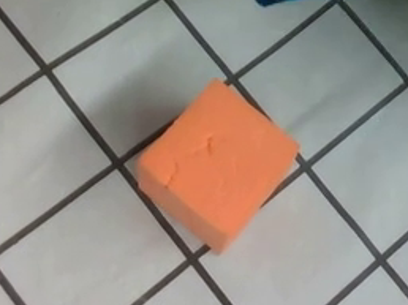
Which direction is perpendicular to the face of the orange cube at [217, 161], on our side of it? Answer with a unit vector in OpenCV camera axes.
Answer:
[0.09, -0.22, -0.97]
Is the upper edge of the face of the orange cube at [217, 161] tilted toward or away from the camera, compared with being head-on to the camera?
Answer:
away
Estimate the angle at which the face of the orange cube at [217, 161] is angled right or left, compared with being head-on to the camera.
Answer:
6° right
